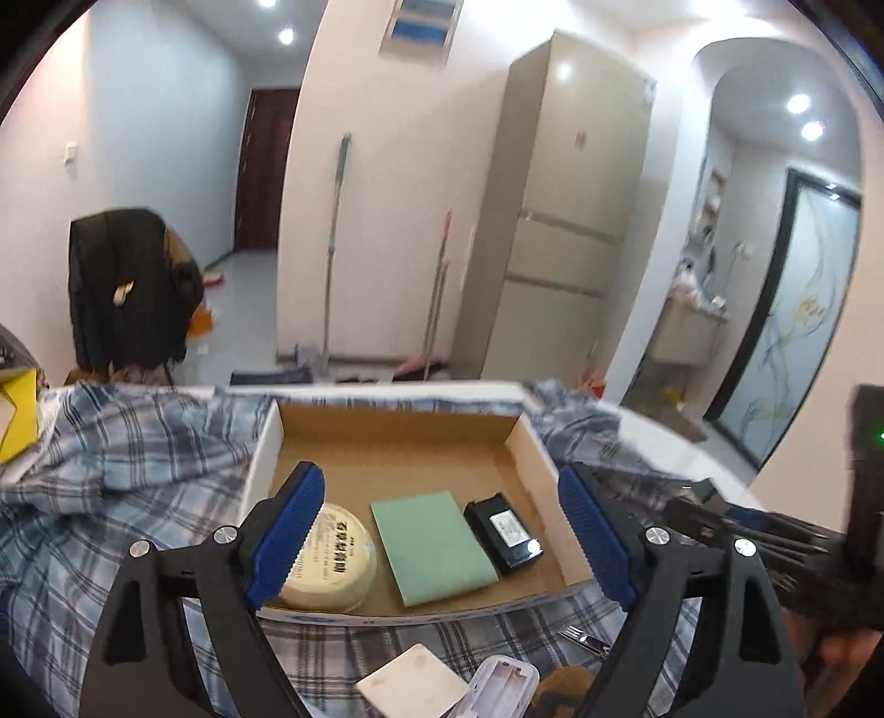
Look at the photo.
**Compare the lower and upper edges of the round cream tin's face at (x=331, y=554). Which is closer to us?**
Lower

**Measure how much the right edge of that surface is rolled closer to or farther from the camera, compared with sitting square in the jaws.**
10 degrees farther

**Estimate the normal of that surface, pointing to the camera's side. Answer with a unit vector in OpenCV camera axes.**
(0.19, -0.86, -0.47)

